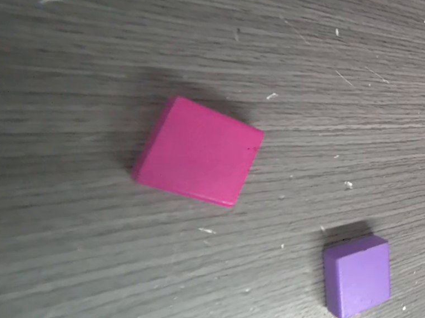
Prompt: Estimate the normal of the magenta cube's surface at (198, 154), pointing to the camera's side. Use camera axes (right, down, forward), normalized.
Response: (0.20, 0.09, -0.98)

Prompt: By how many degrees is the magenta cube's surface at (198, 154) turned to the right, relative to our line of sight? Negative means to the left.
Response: 10

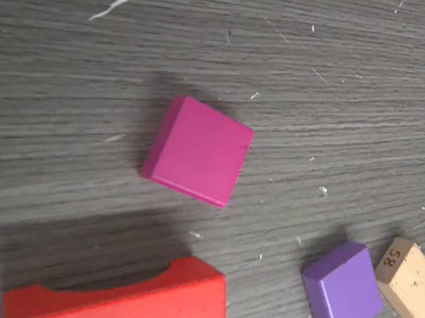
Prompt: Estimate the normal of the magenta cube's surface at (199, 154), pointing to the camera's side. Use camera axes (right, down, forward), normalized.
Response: (0.36, 0.04, -0.93)

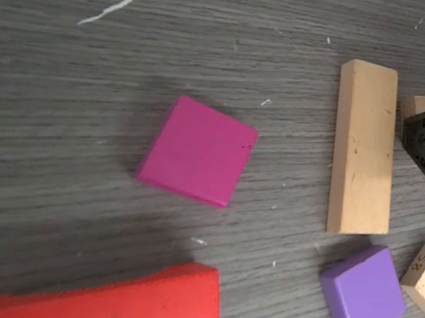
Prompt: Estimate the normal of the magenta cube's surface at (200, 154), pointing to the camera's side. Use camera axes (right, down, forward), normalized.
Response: (0.23, -0.08, -0.97)

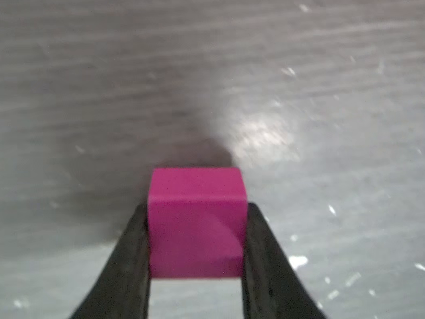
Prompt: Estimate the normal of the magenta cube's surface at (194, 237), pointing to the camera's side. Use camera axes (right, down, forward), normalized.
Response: (0.07, 0.47, -0.88)

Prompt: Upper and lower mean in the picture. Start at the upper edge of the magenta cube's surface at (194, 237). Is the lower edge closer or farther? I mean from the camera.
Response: farther

